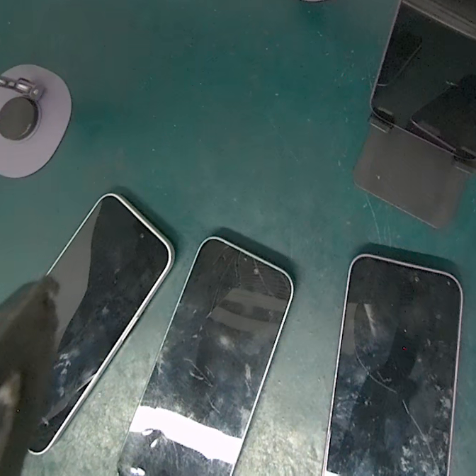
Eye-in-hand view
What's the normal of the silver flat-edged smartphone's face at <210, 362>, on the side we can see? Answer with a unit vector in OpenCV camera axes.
x=-0.28, y=0.08, z=-0.96
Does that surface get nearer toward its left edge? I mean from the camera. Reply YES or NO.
NO
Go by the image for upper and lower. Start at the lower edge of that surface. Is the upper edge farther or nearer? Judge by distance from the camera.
Nearer
